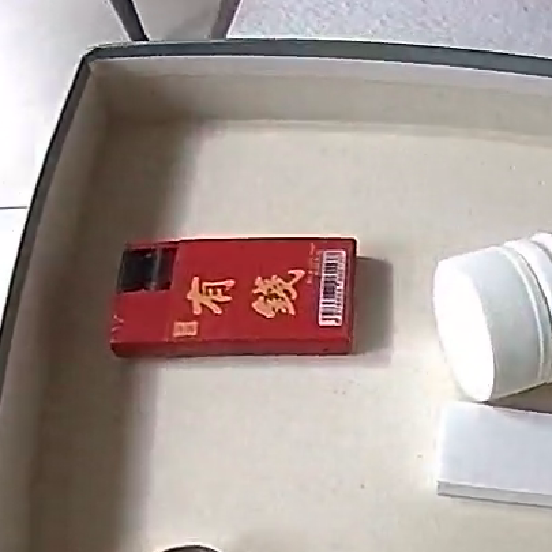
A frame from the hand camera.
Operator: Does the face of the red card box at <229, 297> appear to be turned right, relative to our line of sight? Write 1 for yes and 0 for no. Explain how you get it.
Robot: Normal (right, down, forward): (-0.08, -0.49, -0.87)
Result: 0
